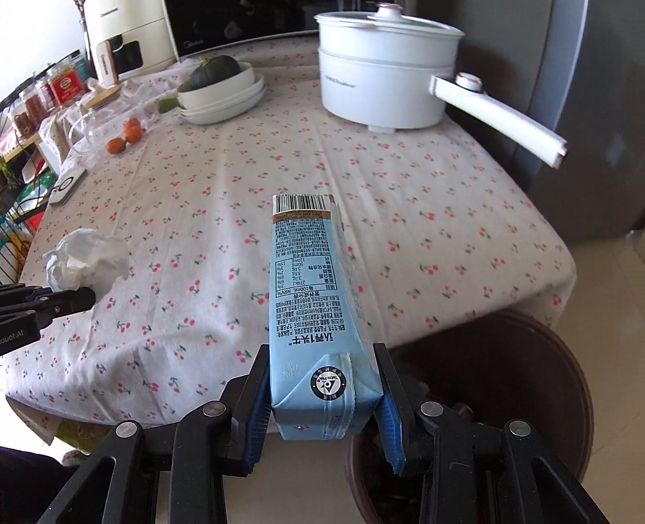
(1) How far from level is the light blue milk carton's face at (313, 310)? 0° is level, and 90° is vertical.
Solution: 6 degrees
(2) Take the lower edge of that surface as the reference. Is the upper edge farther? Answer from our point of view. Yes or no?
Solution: yes
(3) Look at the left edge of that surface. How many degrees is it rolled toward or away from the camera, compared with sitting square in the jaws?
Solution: away by 1 degree
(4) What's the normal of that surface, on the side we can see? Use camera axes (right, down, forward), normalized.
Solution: [-0.01, -0.69, -0.73]
